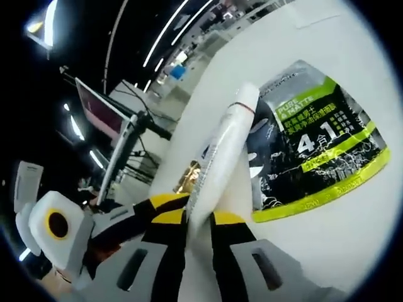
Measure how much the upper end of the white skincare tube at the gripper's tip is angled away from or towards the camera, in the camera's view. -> 11° away from the camera
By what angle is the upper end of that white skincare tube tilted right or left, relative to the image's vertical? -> 24° right
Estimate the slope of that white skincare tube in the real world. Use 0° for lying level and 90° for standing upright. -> 2°
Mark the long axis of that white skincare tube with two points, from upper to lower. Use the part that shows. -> x=251, y=84 and x=184, y=237
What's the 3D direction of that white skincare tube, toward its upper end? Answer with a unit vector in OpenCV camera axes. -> [0.41, -0.90, 0.14]
